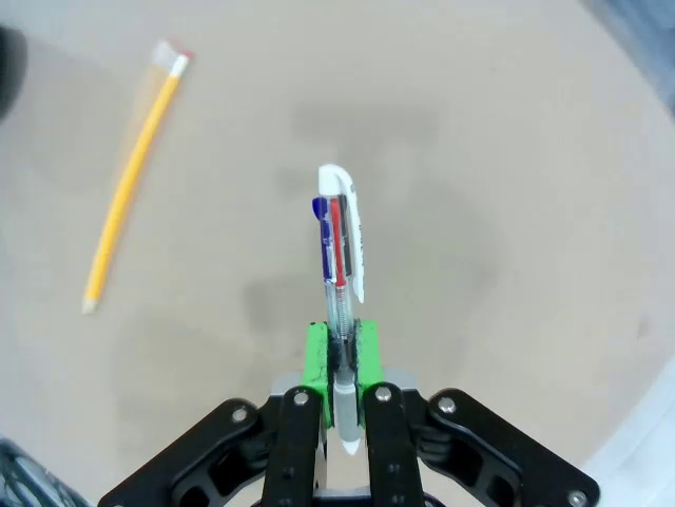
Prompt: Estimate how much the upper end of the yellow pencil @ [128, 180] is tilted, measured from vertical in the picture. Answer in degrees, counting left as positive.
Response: -20

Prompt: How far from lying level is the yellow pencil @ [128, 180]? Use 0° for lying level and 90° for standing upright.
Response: 0°

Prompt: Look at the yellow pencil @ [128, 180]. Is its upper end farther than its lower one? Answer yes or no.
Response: no

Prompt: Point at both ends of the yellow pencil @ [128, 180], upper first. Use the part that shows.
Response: [186, 53] and [89, 314]

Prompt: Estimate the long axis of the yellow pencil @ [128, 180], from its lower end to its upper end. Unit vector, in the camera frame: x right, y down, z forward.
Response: (0.47, -0.86, -0.20)

